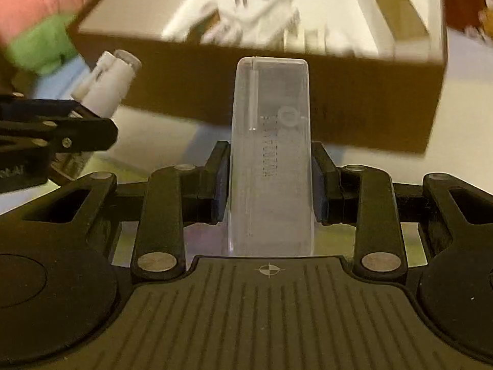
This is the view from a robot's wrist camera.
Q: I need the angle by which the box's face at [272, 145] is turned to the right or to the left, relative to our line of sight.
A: 0 degrees
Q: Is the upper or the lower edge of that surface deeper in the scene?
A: upper
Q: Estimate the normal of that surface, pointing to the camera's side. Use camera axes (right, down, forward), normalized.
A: [-0.06, -0.23, -0.97]
